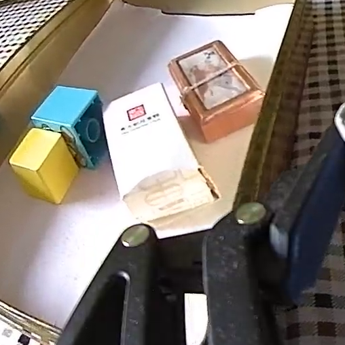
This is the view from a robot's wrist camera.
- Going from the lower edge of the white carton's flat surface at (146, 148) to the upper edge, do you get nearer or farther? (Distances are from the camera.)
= farther
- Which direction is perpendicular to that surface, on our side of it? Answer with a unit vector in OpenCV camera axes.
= (-0.31, -0.68, -0.67)
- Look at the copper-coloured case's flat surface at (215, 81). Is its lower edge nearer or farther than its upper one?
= nearer
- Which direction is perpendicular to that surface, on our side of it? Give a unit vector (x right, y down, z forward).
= (-0.38, -0.63, -0.68)
